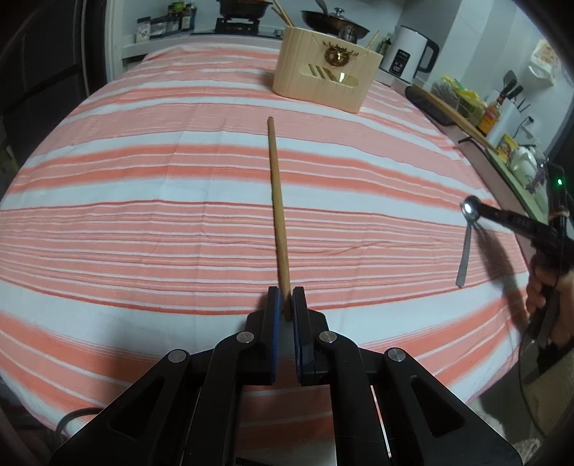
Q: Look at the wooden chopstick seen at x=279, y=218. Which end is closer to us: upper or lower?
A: lower
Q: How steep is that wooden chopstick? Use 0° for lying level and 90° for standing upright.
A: 1°
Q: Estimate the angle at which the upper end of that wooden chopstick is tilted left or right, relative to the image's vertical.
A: 5° left
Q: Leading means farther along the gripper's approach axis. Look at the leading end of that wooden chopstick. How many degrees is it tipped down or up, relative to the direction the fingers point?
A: 41° up
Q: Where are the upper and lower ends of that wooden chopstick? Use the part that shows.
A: x=270, y=116 and x=288, y=321
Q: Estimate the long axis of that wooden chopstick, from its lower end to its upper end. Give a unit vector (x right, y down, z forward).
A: x=-0.09, y=-0.82, z=0.57
